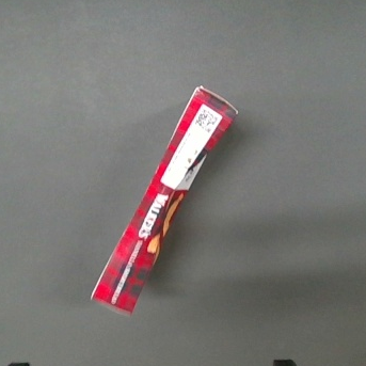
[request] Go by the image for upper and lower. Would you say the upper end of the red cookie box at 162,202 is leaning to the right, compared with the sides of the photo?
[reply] yes
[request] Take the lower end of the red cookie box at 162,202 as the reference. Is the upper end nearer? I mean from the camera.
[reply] yes
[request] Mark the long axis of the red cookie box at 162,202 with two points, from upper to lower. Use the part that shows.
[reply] 218,95 and 108,307
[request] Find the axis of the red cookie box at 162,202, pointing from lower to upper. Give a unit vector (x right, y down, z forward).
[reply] x=0.46, y=-0.87, z=-0.17
